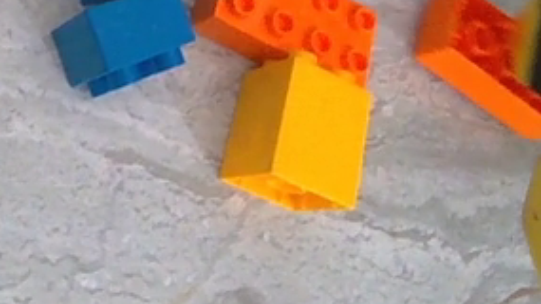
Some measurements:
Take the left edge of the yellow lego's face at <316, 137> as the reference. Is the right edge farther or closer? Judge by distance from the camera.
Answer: farther
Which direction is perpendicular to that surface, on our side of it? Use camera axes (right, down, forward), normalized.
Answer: [0.55, -0.08, -0.83]
